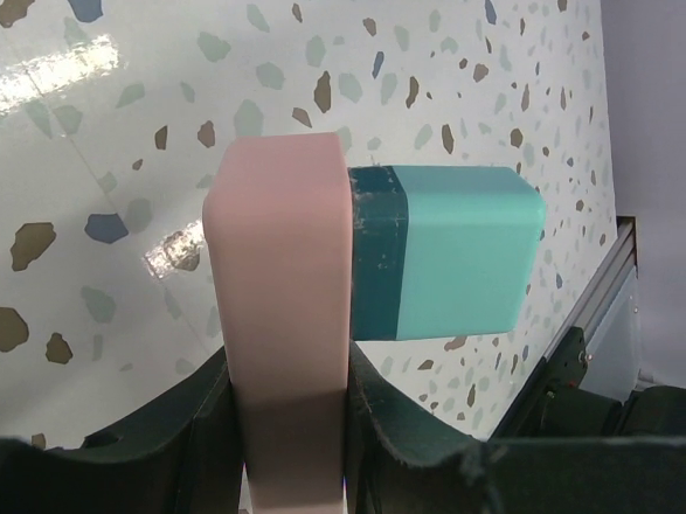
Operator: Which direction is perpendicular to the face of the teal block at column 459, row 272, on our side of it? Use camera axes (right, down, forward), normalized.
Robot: x=0.09, y=0.52, z=-0.85
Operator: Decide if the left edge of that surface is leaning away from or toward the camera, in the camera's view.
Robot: toward
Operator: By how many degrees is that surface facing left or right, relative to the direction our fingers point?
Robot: right by 2°
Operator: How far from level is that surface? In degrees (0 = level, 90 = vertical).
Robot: 44°
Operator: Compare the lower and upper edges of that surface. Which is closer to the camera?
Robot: upper
